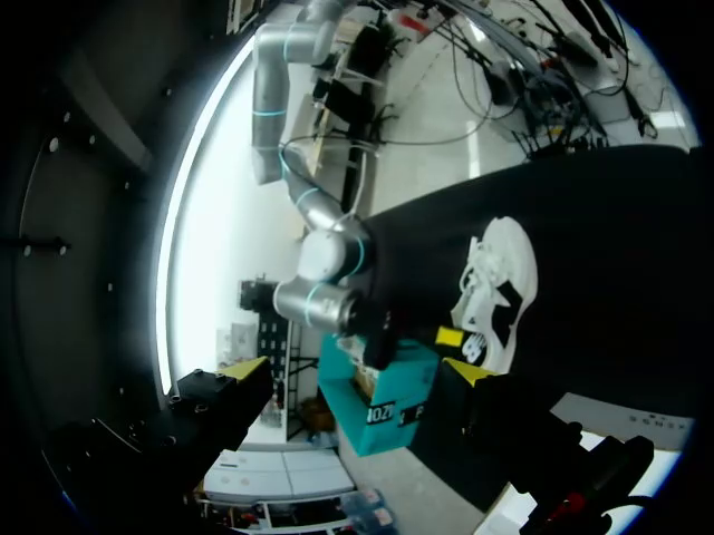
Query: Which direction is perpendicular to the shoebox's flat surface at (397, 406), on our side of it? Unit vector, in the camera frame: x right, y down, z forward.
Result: (0.41, 0.07, -0.91)
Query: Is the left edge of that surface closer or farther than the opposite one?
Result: Closer
